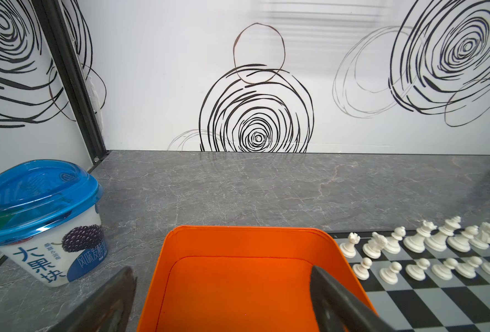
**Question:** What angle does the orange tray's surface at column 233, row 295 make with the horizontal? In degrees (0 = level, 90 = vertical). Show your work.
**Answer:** Normal (right, down, forward): [0.09, -0.85, -0.52]
Up: [0.09, -0.86, -0.50]
Result: 1 deg

